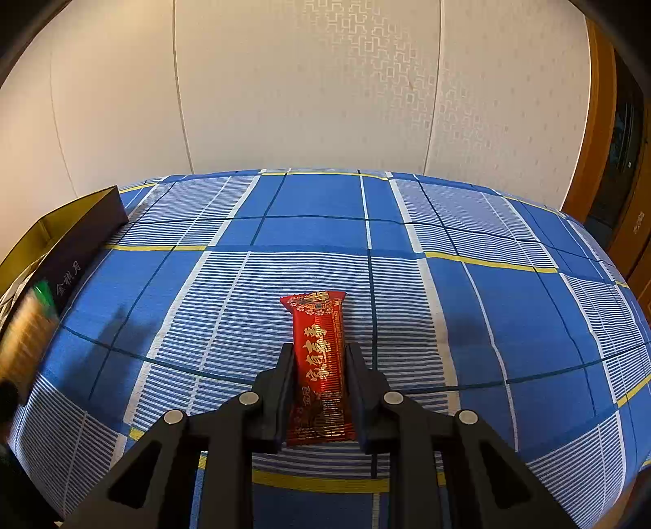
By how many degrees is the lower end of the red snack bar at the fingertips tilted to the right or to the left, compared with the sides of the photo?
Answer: Right by 4 degrees
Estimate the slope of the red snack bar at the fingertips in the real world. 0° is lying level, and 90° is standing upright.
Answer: 12 degrees
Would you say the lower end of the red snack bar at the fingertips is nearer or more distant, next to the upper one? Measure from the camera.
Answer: Nearer
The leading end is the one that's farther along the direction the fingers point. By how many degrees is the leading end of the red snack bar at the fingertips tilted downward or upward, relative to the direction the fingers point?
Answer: Up by 43 degrees
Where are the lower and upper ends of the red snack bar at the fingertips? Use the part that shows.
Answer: (324,445) and (314,290)
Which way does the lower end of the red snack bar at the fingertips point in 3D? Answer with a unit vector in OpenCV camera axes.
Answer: (0.07, 0.80, -0.60)
